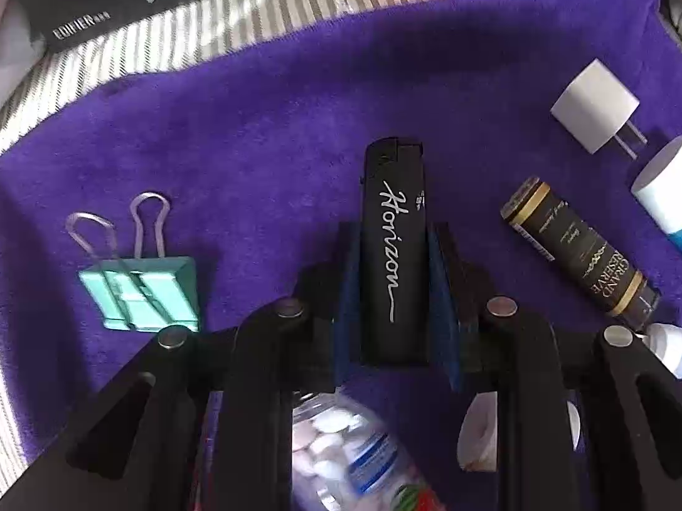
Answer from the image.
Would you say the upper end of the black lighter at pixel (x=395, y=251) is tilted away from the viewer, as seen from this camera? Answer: Yes
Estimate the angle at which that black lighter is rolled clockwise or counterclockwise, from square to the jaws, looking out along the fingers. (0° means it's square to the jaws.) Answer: CCW by 2 degrees
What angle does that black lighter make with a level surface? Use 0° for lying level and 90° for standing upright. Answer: 2 degrees
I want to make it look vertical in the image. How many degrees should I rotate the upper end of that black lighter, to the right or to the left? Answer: Turn it right by 2 degrees
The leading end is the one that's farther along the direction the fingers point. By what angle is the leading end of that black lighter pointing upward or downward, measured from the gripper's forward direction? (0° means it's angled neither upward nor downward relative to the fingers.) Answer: Up by 47 degrees
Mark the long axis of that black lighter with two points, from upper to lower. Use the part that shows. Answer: (x=391, y=137) and (x=398, y=365)
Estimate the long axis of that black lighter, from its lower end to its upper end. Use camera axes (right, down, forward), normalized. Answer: (0.02, -0.98, 0.17)
